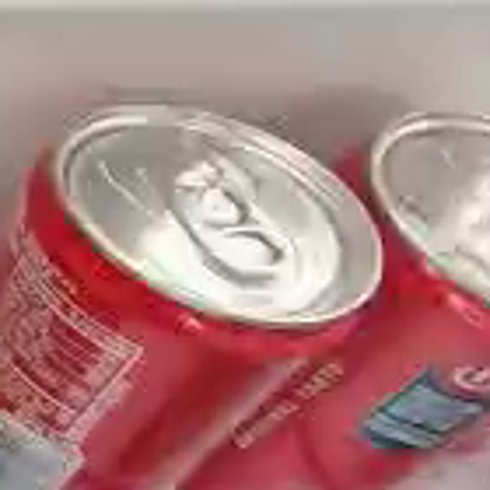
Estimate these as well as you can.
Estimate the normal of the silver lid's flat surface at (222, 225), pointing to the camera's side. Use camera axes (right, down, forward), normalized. (0.43, -0.56, -0.71)
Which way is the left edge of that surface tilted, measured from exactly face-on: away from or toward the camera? toward the camera
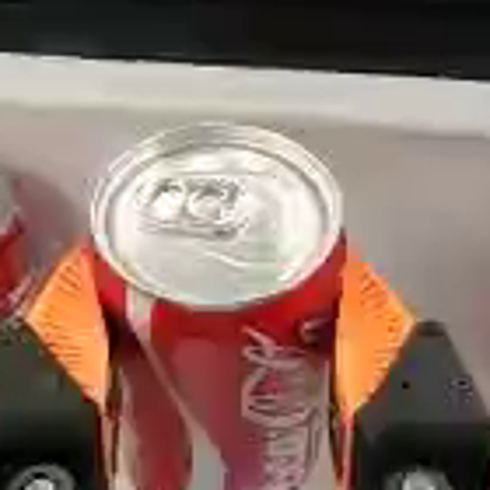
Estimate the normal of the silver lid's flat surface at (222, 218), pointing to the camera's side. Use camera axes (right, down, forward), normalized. (0.01, -0.61, -0.79)
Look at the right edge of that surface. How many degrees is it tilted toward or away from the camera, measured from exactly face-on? 1 degree toward the camera
